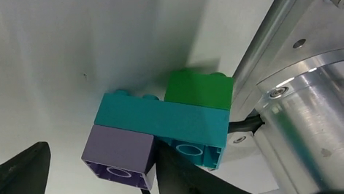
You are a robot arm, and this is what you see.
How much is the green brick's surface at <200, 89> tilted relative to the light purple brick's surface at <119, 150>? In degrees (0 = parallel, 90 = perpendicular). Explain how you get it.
Normal (right, down, forward): [-0.05, -0.60, -0.80]
Other normal: [-0.04, -0.53, -0.85]
Result: 5 degrees

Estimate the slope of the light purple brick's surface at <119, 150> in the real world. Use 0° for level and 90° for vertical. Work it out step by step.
Normal (right, down, forward): [-0.04, -0.53, -0.85]
Up: [0.34, 0.78, -0.52]
Result: 89 degrees

